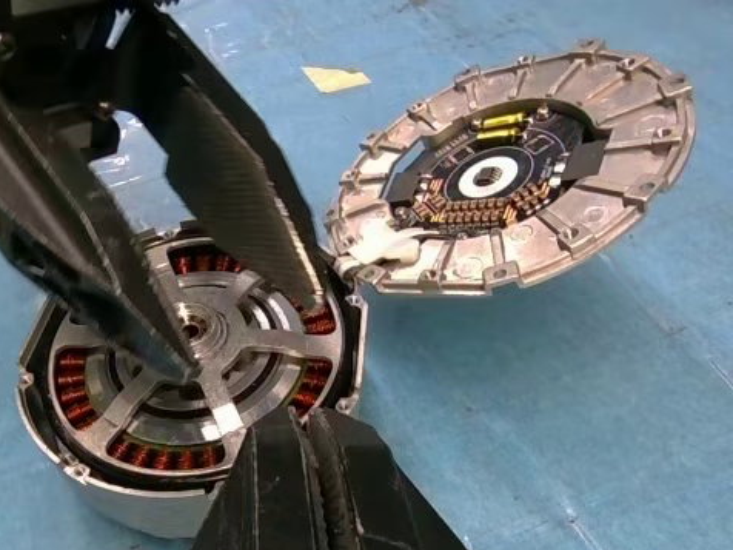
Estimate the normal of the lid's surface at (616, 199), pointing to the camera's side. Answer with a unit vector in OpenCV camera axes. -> (-0.40, -0.65, -0.64)
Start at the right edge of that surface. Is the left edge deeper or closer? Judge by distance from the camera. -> Deeper
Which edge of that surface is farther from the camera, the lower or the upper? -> The upper edge
